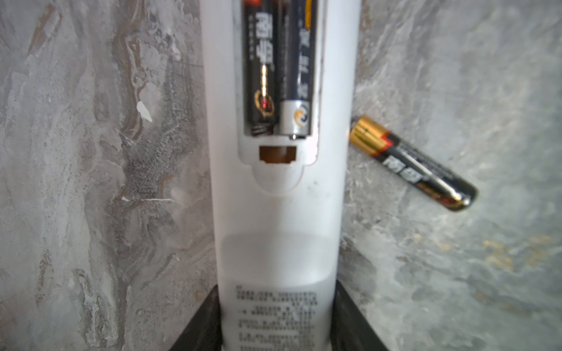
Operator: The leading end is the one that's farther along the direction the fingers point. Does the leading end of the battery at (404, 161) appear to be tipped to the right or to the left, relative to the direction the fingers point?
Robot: Left.
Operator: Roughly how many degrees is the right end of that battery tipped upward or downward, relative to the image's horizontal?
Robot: Down by 34 deg.
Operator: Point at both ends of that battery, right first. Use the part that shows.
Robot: (470, 204) and (352, 126)
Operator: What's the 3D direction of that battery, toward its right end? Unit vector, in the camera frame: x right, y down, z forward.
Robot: (0.80, 0.57, -0.16)
